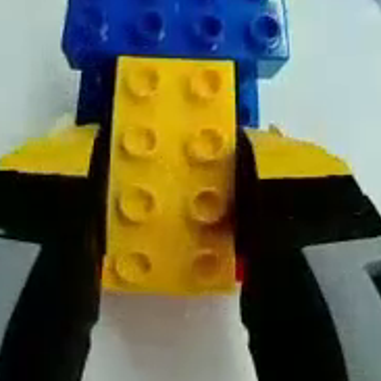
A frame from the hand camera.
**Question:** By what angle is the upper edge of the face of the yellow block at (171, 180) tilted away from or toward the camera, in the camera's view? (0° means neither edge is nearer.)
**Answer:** 4° away from the camera

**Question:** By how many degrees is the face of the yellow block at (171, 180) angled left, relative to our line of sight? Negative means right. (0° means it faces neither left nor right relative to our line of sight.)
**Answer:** -5

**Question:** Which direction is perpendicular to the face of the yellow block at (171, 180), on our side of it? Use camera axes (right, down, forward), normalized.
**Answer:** x=0.12, y=-0.04, z=-0.99

